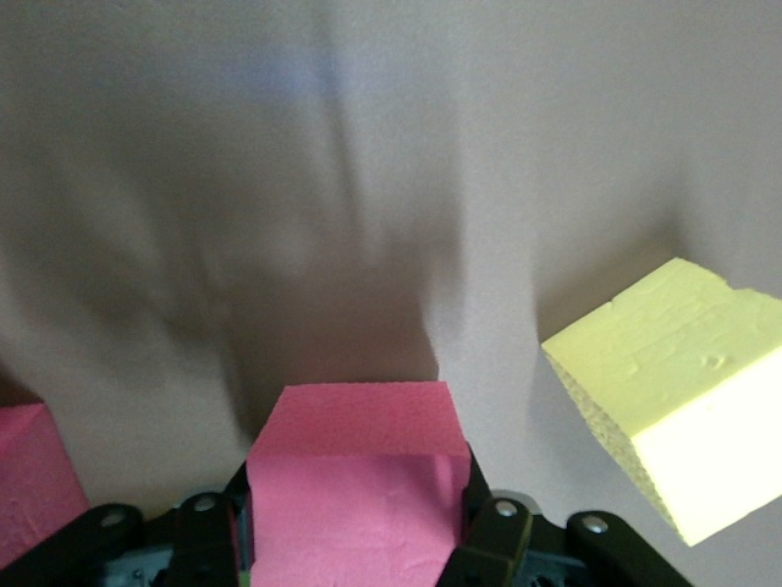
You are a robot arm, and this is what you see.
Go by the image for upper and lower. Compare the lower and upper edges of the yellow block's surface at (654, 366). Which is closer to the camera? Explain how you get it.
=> Normal (right, down, forward): (-0.53, -0.74, -0.40)
Result: Lower.
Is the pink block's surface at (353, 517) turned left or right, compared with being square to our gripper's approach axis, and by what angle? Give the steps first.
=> Normal (right, down, forward): (0.03, 0.08, -1.00)
Fingers: (0.01, -0.08, 1.00)
Result: 3 degrees right.
